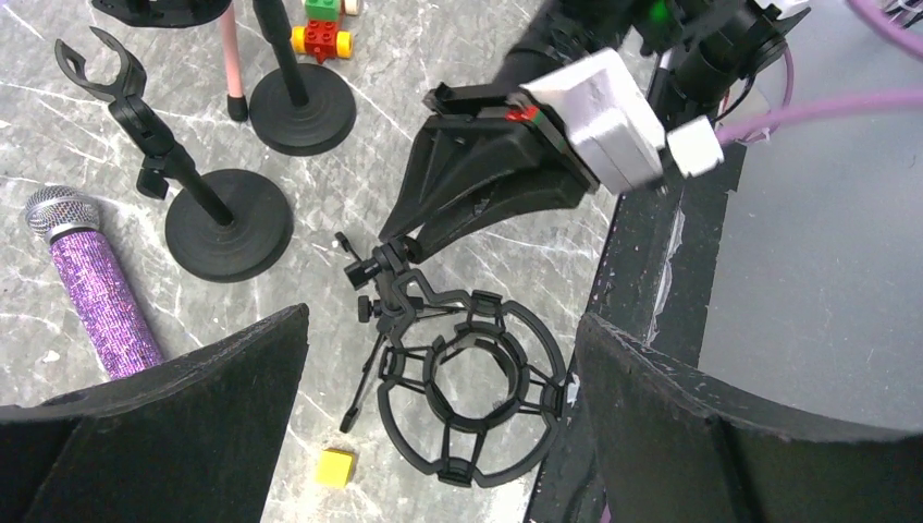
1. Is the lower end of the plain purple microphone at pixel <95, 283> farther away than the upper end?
No.
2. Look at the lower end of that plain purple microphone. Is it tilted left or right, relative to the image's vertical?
Right.
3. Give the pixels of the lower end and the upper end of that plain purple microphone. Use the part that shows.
<134, 373> and <51, 186>
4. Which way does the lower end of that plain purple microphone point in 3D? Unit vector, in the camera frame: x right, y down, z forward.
[0.52, 0.83, -0.18]
